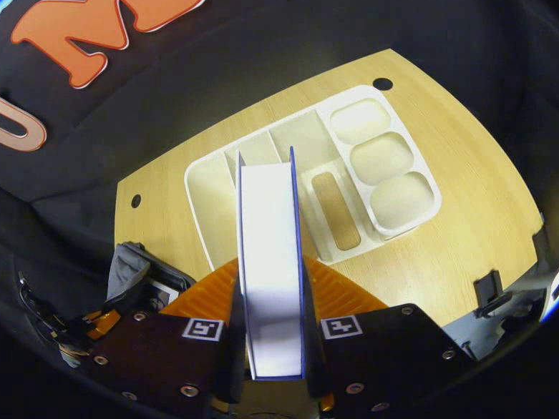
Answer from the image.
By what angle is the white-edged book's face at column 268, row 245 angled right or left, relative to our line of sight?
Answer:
3 degrees left
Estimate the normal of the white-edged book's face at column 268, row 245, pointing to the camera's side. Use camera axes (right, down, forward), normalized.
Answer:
[0.00, -0.17, -0.99]
